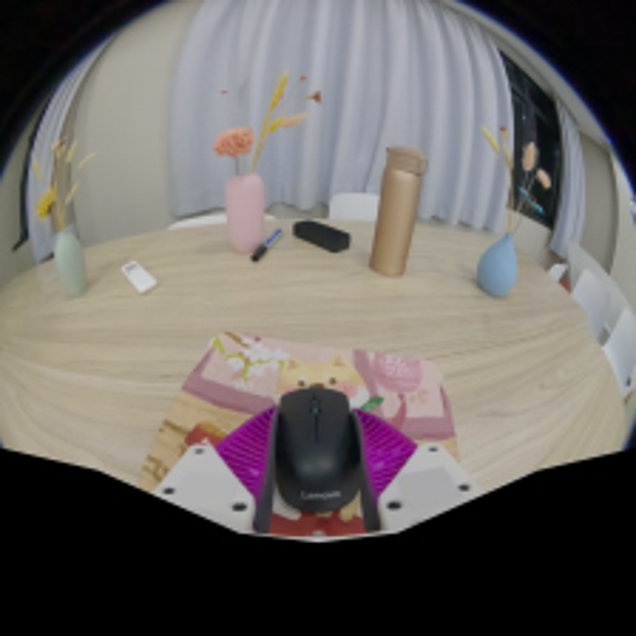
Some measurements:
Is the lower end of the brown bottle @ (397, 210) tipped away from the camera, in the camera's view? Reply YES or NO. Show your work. Ends: lower (385, 274); upper (407, 147)
Axis, upper to lower (right, down, forward): (-0.05, 0.77, 0.63)
Result: YES
